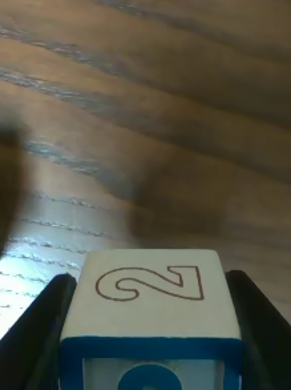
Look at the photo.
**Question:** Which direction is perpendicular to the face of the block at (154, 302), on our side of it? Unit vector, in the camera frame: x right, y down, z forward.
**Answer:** (-0.01, -0.93, -0.36)

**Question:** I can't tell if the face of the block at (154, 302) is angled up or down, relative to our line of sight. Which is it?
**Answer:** Up.

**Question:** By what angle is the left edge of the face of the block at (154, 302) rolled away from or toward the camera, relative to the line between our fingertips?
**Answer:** Away by 1°.

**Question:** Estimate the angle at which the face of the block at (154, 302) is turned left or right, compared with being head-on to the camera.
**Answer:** 0°.

